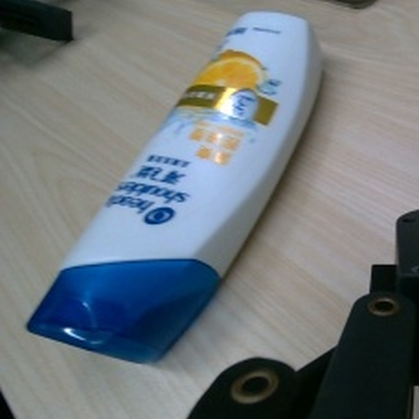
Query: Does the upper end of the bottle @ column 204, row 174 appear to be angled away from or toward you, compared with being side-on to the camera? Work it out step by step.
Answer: Ends: upper column 298, row 16; lower column 99, row 353
Axis, lower to upper (right, down, forward): x=0.44, y=-0.85, z=0.28
Result: away
